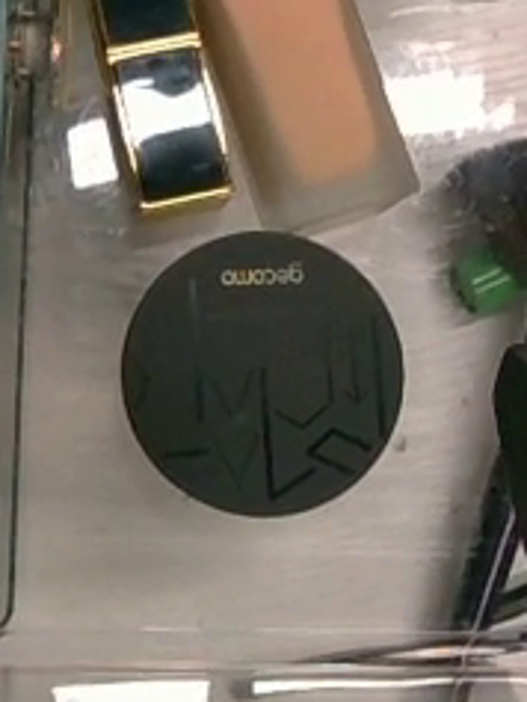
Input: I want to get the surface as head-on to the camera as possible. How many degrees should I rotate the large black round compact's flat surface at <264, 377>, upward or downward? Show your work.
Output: Normal (right, down, forward): (0.12, -0.07, -0.99)
Result: turn it 3 deg downward
